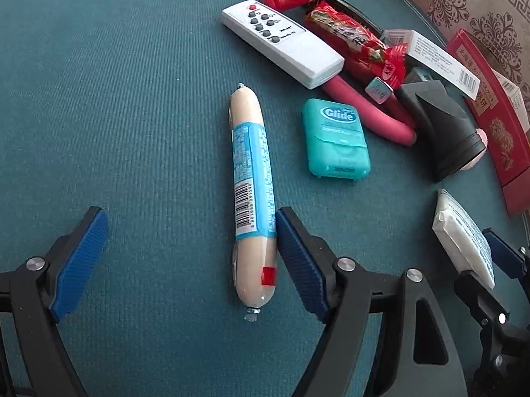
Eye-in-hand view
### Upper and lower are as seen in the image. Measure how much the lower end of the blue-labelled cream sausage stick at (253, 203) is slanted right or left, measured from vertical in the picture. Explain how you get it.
Ends: lower (252, 321); upper (245, 83)
Result: 2° right

